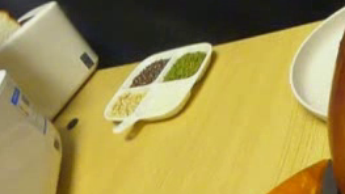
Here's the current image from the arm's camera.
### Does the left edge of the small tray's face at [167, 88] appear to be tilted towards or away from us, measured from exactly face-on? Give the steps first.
Normal (right, down, forward): [-0.57, -0.69, -0.44]
Result: Away.

